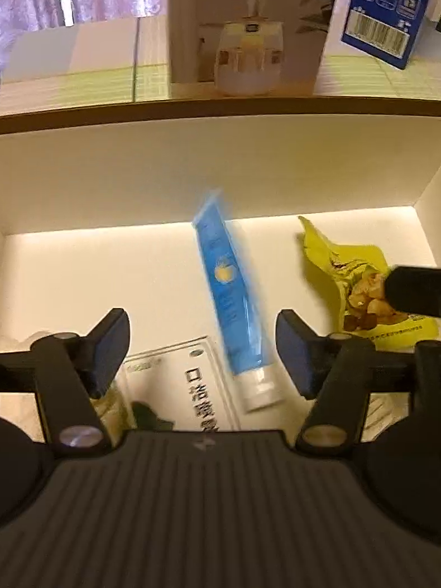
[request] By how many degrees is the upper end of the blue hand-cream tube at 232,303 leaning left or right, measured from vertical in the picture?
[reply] Left by 17 degrees
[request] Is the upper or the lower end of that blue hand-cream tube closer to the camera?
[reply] Lower
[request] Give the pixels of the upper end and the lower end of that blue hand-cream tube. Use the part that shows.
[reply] 201,198 and 263,407
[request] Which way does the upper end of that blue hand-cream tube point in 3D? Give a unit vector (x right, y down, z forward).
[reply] [-0.26, -0.91, 0.33]
